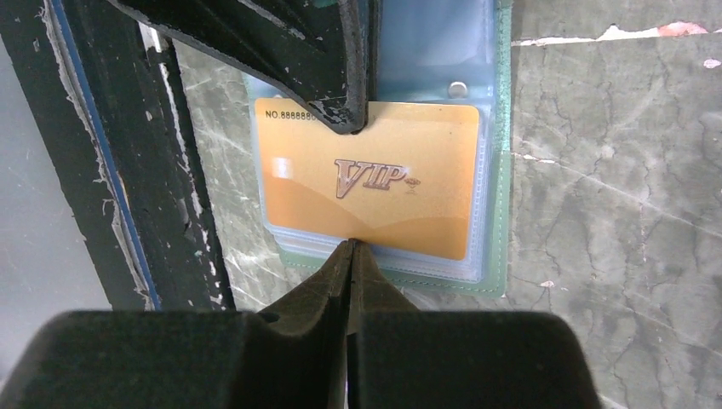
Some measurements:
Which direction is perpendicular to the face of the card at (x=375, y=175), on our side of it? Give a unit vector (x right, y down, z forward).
x=-0.33, y=0.38, z=-0.86
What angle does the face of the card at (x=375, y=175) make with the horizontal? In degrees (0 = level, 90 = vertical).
5°
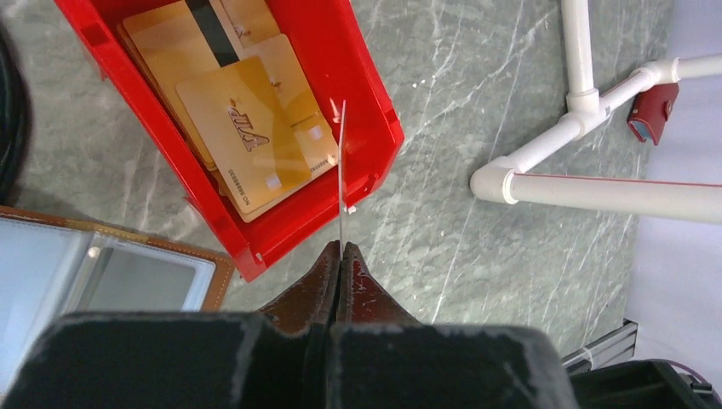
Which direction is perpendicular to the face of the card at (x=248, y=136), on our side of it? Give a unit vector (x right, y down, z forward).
x=0.53, y=0.11, z=-0.84
